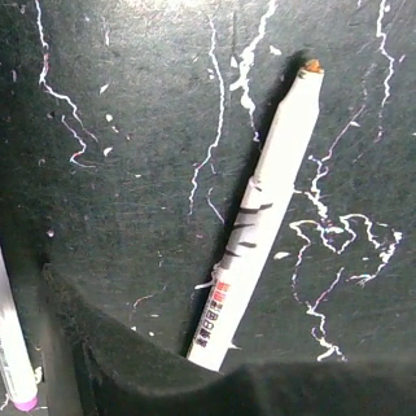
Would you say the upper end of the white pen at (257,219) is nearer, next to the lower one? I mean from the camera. Yep
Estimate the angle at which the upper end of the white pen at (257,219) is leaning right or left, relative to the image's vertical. Right by 21 degrees
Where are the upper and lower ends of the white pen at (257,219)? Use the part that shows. (318,60) and (200,365)
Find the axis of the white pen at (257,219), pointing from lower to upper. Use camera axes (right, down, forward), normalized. [0.23, -0.80, -0.55]
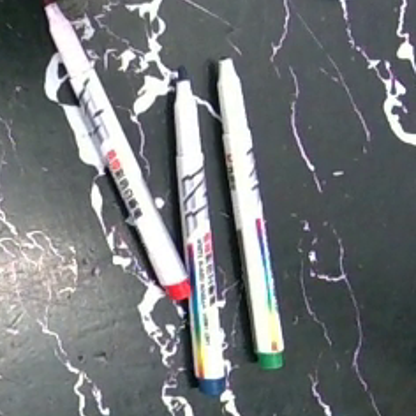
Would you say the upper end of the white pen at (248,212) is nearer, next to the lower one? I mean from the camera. Yep
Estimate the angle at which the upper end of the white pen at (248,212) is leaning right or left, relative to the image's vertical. Left by 9 degrees
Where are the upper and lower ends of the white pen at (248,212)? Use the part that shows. (224,59) and (272,369)
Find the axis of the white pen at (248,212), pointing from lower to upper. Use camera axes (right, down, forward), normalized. [-0.15, -0.98, -0.15]
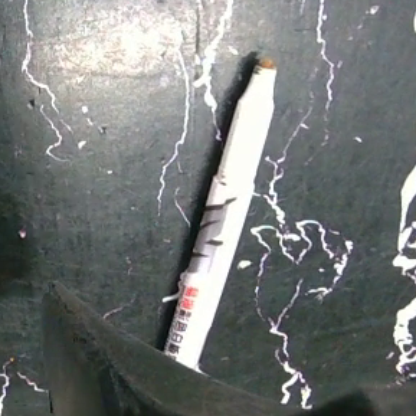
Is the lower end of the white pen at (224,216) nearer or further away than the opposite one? Further away
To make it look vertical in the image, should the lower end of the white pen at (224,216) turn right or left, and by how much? Turn it right by 17 degrees
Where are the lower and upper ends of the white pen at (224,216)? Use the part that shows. (178,363) and (271,60)
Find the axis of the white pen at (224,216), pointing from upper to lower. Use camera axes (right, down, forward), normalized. [-0.24, 0.89, 0.39]
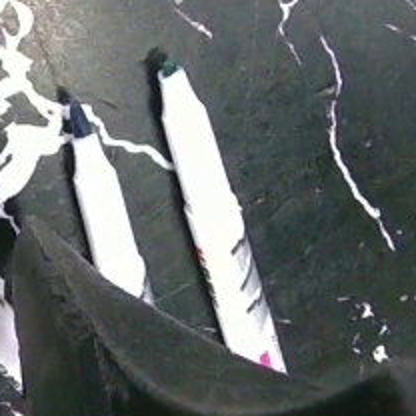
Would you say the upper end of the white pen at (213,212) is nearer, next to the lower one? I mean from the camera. Yep
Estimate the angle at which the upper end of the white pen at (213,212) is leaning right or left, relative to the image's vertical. Left by 16 degrees
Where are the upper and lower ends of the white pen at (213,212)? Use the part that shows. (168,61) and (261,375)
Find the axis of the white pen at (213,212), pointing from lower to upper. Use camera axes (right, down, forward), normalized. [-0.23, -0.84, -0.48]
